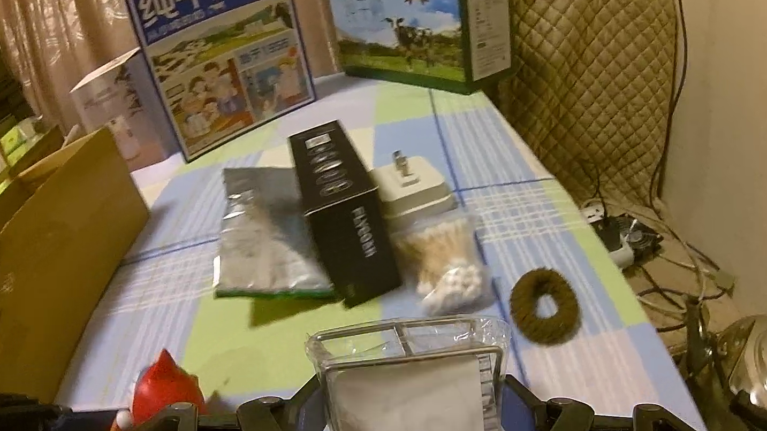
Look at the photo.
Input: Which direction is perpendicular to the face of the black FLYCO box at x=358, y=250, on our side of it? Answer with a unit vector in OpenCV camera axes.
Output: x=0.32, y=0.49, z=-0.81
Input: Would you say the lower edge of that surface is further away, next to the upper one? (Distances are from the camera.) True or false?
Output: true
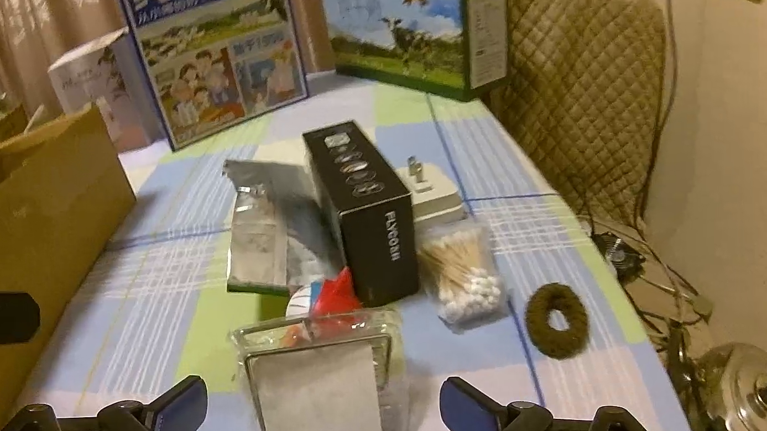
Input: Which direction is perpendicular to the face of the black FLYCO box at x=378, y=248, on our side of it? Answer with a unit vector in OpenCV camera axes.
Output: x=0.34, y=0.50, z=-0.80
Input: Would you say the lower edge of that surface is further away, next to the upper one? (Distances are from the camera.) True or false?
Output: true
